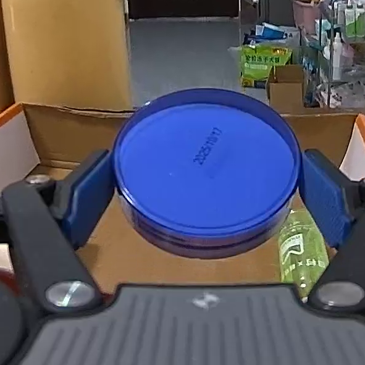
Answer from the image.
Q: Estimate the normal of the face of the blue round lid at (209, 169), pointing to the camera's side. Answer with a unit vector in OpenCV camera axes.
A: x=0.02, y=-0.61, z=-0.79
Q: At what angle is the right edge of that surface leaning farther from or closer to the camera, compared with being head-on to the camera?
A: 4° farther
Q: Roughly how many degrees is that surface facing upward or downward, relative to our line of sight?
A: 39° up
